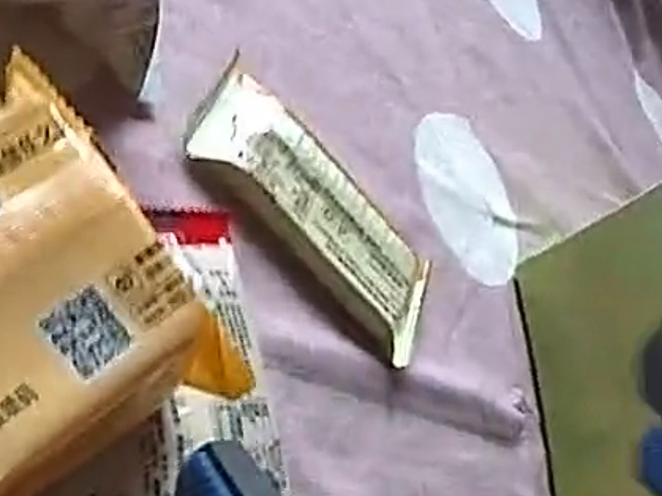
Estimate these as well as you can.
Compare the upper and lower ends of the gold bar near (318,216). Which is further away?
The lower end
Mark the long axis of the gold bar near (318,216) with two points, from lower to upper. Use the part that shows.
(431,345) and (200,91)
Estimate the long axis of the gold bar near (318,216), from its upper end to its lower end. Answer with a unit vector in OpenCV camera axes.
[0.65, 0.69, 0.31]
